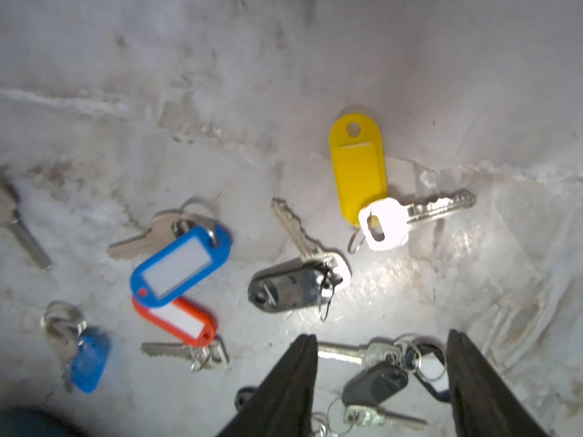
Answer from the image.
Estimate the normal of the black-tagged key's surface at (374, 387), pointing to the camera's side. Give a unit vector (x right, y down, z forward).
(-0.37, 0.41, -0.83)
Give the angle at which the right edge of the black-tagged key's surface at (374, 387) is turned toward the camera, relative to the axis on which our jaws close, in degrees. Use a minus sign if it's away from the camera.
4
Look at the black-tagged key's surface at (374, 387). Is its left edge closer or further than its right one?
Further.
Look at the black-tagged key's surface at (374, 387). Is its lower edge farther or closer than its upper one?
Farther.
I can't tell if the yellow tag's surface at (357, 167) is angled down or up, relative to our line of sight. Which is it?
Down.
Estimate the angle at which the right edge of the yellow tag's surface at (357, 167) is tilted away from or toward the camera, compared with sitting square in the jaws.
1° toward the camera.
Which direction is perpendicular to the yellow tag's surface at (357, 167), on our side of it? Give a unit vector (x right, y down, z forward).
(-0.33, 0.38, -0.86)
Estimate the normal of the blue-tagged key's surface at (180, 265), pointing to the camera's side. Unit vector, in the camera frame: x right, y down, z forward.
(-0.18, 0.12, -0.98)
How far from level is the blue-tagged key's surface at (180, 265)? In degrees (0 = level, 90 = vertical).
21°.
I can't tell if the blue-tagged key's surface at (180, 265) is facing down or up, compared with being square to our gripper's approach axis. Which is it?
Up.
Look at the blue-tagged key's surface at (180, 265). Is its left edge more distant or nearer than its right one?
More distant.
